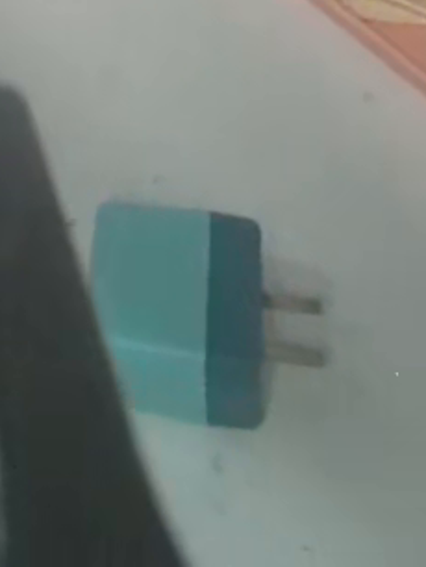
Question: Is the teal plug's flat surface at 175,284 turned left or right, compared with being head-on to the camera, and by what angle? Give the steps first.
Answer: Normal (right, down, forward): x=0.00, y=-0.55, z=-0.84
Result: 1° left

